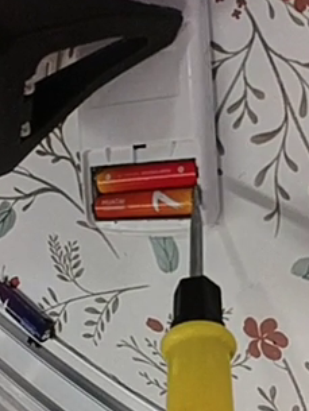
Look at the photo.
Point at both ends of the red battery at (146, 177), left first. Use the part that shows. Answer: (95, 182) and (197, 172)
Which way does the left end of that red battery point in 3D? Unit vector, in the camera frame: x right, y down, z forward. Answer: (-0.90, 0.06, 0.42)
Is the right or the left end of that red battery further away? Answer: The left end.
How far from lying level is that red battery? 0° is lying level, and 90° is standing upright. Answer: 5°.
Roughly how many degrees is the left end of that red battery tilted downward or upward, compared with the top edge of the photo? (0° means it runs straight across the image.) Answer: Downward by 5°.
